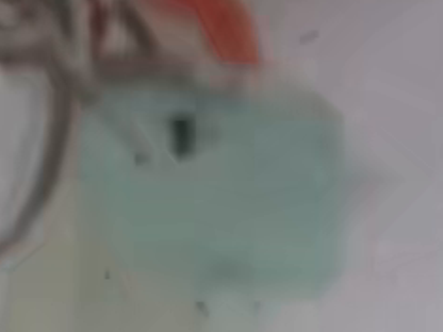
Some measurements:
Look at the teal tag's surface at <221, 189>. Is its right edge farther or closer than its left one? closer
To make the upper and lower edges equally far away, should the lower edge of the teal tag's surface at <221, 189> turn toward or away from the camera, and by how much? turn it 17° toward the camera
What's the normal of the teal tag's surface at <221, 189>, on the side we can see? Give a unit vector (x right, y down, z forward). x=-0.55, y=0.24, z=-0.80
